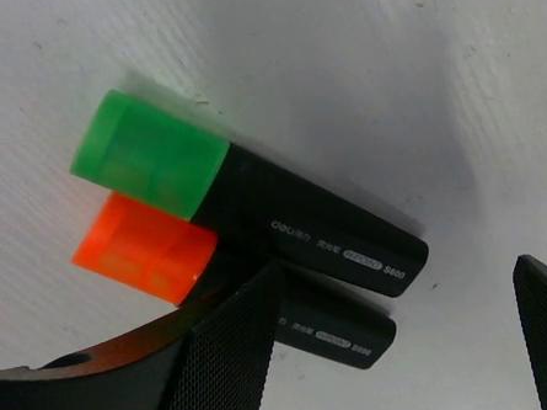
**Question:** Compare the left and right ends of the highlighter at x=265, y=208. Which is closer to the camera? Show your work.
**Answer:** Ends: right x=419, y=274; left x=85, y=131
Axis, left to right (right, down, forward): [0.89, 0.40, 0.22]
Result: Left.

